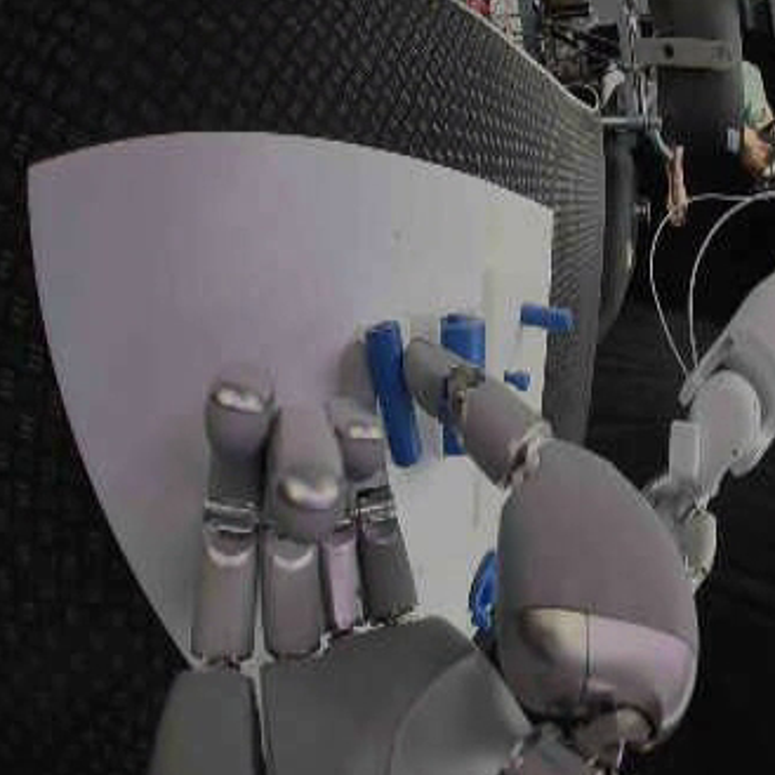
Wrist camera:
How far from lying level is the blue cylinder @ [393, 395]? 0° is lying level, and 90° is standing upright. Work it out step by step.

Ends: lower [410, 465]; upper [376, 324]
Axis, upper to lower (right, down, forward): (0.27, 0.87, 0.41)
Up: (0.70, 0.16, -0.70)
Result: 2°

